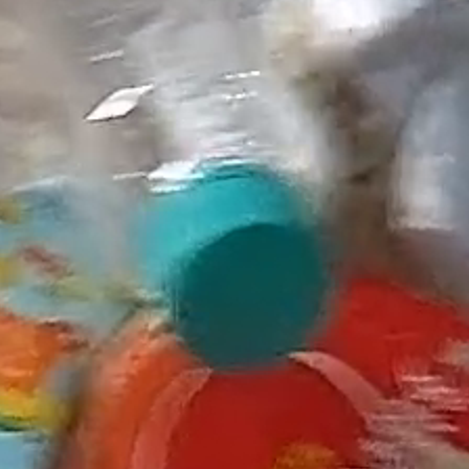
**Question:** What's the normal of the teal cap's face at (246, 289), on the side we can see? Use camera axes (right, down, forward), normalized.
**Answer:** (0.26, 0.46, -0.85)

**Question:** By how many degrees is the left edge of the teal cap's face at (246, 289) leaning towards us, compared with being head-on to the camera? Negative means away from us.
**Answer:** 18

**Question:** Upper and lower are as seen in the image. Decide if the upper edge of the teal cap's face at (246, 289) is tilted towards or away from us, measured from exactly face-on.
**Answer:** Towards us

